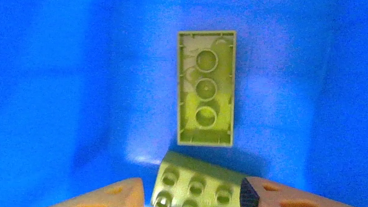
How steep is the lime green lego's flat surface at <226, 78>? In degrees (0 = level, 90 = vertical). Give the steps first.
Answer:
Normal (right, down, forward): [-0.13, 0.16, -0.98]
Up: [-0.14, 0.19, -0.97]
Result: 2°
